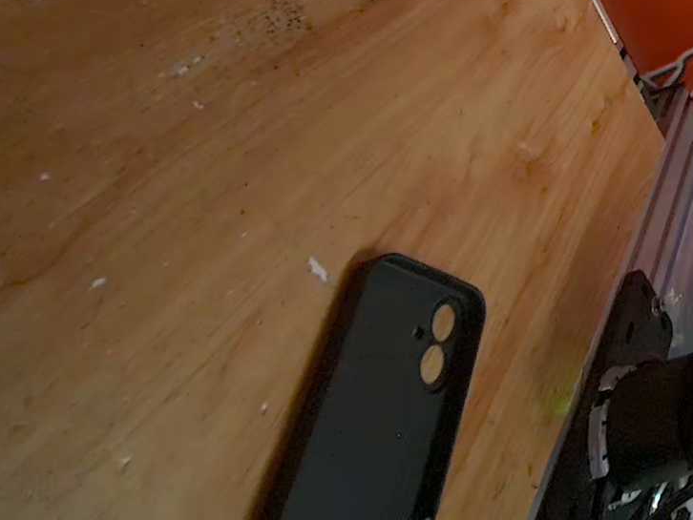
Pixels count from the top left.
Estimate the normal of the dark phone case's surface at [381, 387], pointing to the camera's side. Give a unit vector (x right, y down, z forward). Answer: [0.74, -0.13, -0.66]
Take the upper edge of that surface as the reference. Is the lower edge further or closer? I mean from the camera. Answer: closer
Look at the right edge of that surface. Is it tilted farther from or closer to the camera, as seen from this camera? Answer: farther from the camera
